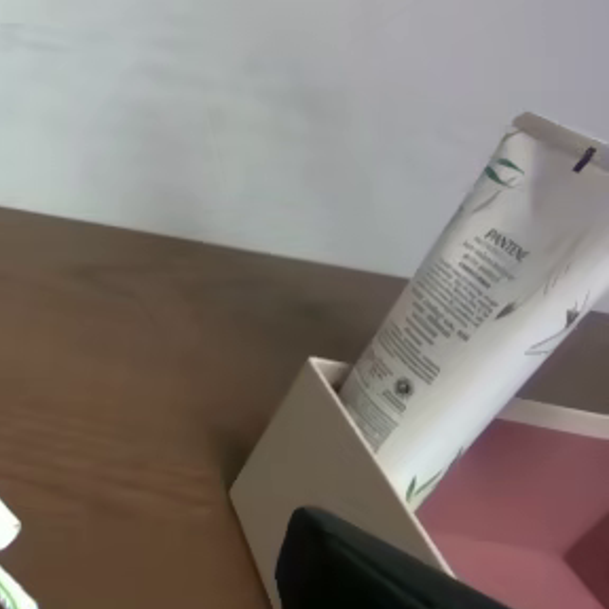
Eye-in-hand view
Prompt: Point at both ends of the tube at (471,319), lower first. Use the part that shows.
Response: (379,491) and (579,121)

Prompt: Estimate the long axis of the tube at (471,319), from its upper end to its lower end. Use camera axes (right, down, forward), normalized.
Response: x=-0.37, y=0.92, z=0.15

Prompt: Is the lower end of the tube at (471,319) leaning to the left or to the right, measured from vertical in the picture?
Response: To the left.

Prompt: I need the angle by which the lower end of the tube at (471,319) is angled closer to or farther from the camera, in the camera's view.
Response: 6 deg farther from the camera.

